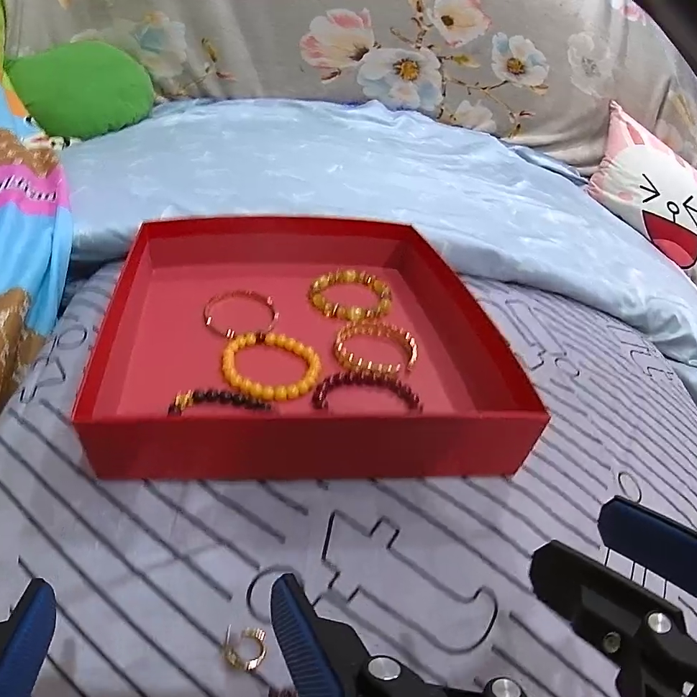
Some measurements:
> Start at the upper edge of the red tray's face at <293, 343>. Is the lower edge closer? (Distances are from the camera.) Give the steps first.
Normal (right, down, forward): [0.15, -0.79, -0.59]
Result: Yep
